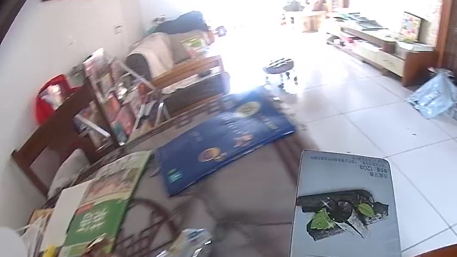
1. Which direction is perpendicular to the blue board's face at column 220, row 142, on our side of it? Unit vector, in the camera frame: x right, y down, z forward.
x=-0.29, y=-0.82, z=-0.49
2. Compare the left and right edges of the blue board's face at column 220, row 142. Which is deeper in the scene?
the left edge
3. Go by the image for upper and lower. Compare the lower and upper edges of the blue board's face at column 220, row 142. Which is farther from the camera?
the upper edge
